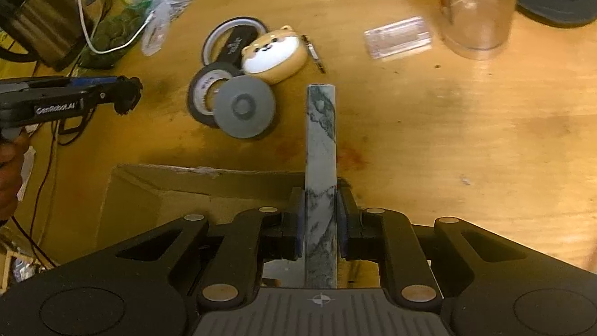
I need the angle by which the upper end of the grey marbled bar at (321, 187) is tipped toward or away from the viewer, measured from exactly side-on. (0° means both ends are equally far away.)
7° away from the viewer
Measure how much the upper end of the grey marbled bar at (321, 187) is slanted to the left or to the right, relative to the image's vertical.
0°
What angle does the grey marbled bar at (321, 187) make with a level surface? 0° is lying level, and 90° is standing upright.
10°
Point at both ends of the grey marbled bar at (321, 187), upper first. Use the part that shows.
(320, 84) and (321, 288)
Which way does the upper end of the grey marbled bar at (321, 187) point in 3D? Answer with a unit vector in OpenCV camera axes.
(0.01, -0.99, 0.17)
